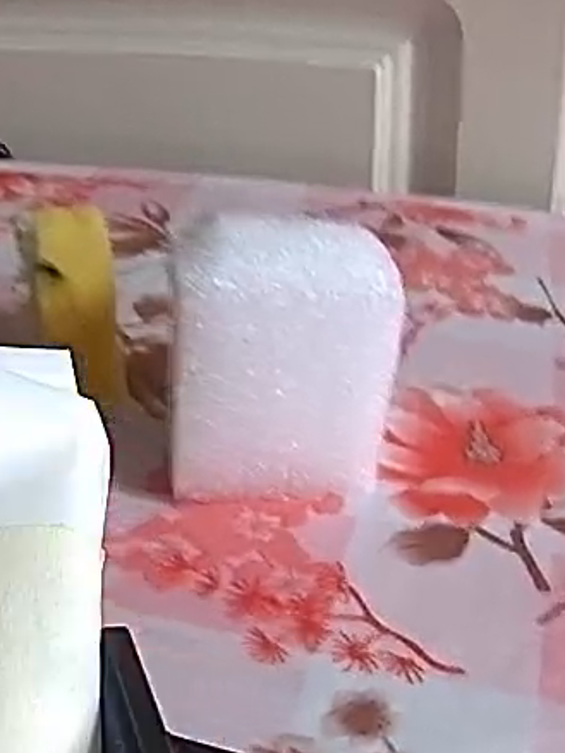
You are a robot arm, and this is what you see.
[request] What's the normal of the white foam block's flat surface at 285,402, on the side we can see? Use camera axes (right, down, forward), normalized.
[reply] x=0.16, y=0.52, z=-0.84
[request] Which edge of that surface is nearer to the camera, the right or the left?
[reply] Left.
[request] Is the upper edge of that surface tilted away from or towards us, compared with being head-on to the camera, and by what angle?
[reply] 33° towards.
